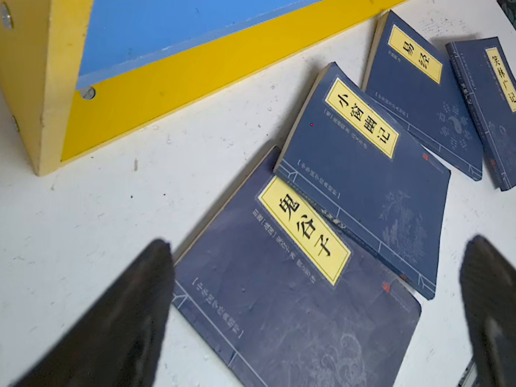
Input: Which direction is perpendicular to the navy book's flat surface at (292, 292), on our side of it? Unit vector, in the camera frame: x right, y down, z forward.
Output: x=0.38, y=-0.18, z=-0.91
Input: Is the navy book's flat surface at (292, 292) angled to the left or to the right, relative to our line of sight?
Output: right
